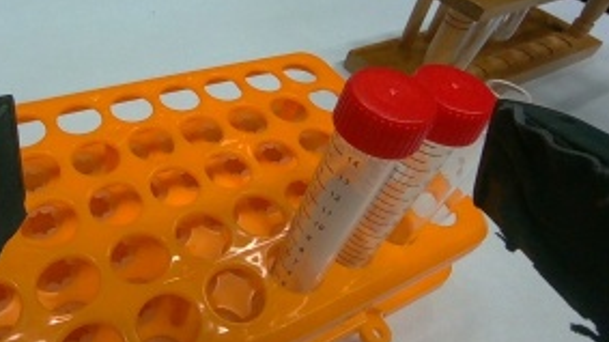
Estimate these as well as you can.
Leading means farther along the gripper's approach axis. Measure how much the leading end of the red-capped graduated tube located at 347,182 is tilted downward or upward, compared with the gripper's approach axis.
67° down
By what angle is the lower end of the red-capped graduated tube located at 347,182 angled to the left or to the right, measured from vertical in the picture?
29° left
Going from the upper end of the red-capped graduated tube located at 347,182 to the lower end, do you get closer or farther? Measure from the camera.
Farther
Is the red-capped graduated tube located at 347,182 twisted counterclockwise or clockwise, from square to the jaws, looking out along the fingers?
CW
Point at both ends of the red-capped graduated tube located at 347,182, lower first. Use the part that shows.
288,289 and 406,74
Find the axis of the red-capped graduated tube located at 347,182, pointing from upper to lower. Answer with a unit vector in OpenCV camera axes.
(-0.29, 0.65, 0.70)
